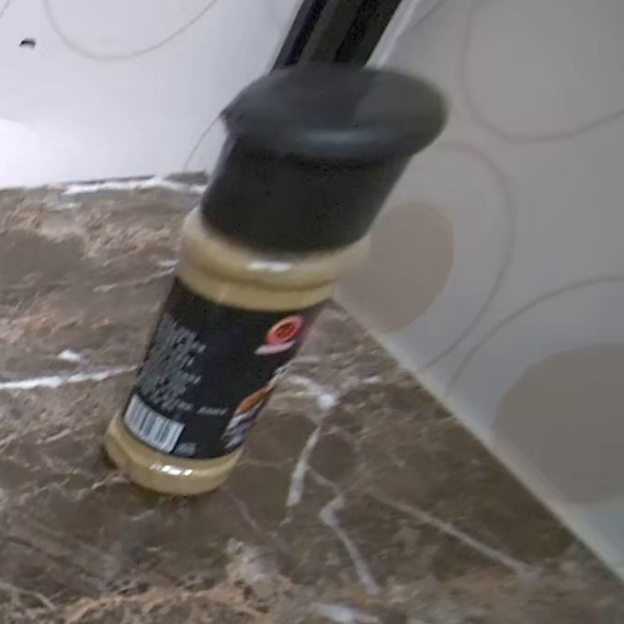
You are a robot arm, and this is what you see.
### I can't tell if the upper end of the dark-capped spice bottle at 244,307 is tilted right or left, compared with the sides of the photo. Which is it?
Right

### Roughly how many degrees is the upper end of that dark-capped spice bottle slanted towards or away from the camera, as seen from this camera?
29 degrees towards

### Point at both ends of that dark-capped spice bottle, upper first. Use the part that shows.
357,66 and 157,491

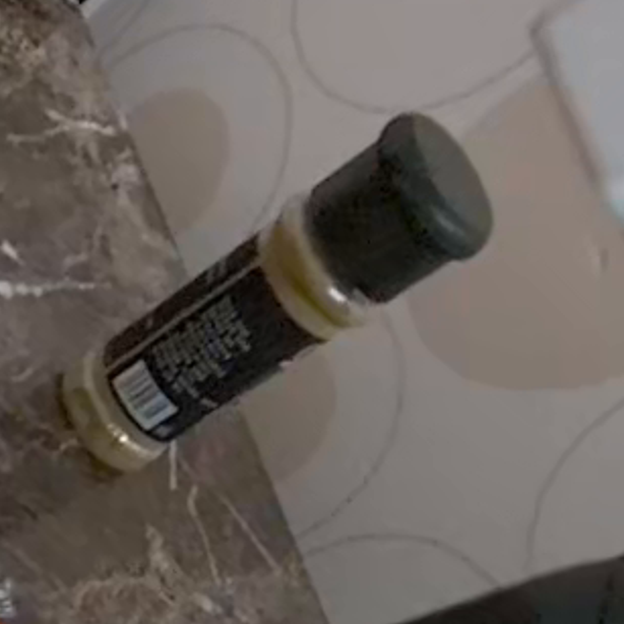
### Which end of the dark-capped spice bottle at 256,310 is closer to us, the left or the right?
Right

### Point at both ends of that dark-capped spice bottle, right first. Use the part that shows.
470,161 and 75,436

